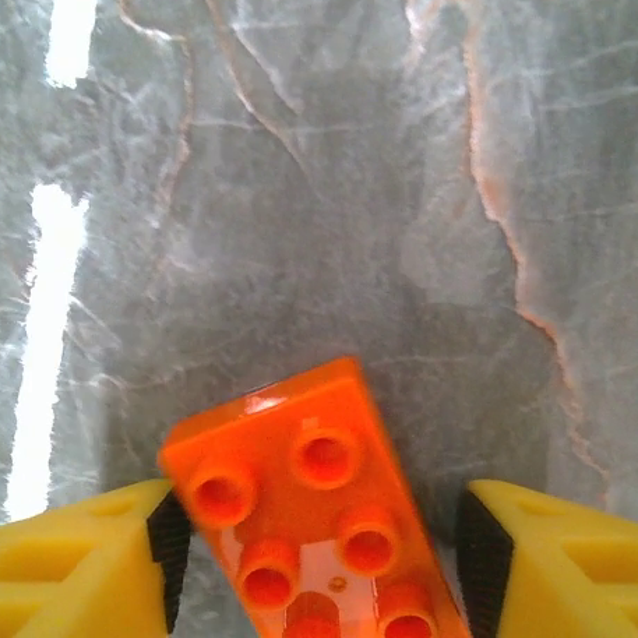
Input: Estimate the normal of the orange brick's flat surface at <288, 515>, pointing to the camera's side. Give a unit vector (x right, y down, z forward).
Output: (0.00, 0.30, -0.96)
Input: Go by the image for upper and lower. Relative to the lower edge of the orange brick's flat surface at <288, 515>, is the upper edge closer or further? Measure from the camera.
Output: closer
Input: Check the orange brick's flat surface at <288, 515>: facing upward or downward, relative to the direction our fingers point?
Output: up
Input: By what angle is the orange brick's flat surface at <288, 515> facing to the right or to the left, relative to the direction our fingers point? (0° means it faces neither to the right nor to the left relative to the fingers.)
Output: 1° right
